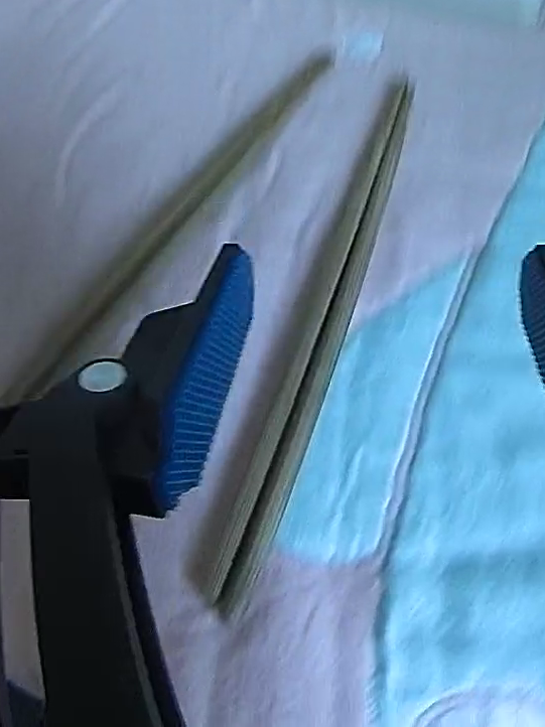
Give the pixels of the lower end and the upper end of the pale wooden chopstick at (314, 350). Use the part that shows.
(222, 611) and (406, 82)
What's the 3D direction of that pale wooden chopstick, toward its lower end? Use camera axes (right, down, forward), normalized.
(-0.33, 0.87, -0.36)
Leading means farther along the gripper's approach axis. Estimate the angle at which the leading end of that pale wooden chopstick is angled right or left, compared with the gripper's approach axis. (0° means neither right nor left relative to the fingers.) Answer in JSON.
{"direction": "right", "degrees": 15}
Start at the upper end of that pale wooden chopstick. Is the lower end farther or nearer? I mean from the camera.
nearer
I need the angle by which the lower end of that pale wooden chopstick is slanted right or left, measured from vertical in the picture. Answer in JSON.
{"direction": "left", "degrees": 19}
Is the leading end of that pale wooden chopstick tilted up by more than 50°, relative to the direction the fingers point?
no
